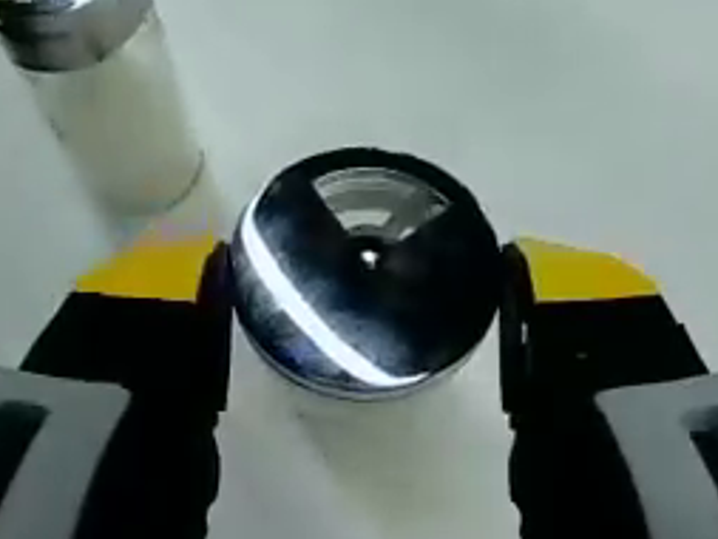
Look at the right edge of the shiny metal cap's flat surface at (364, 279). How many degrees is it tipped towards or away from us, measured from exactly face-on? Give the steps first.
Normal (right, down, forward): [-0.01, -0.24, -0.97]
Result: 0 degrees
